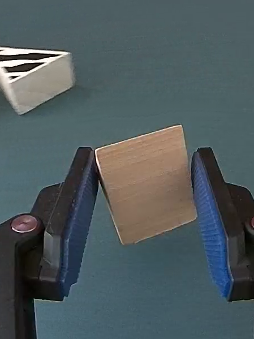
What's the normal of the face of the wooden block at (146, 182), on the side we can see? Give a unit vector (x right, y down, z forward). (0.18, 0.44, -0.88)
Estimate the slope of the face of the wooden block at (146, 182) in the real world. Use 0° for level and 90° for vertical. 55 deg
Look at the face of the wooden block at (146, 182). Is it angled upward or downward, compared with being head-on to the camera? down
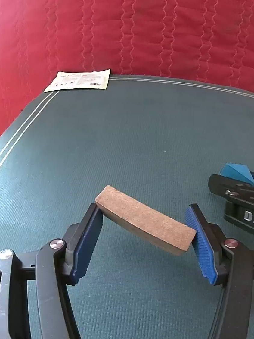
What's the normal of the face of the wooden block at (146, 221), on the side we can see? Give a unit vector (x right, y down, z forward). (-0.08, -0.56, -0.82)
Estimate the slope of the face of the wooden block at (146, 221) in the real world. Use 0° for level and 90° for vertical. 10 deg
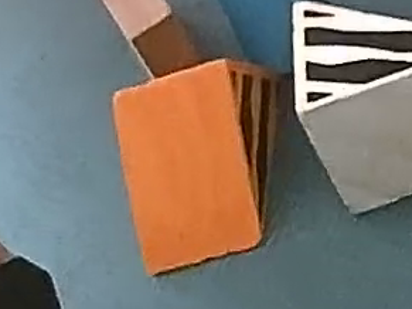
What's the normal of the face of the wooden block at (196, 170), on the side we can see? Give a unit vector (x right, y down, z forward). (-0.41, 0.02, -0.91)
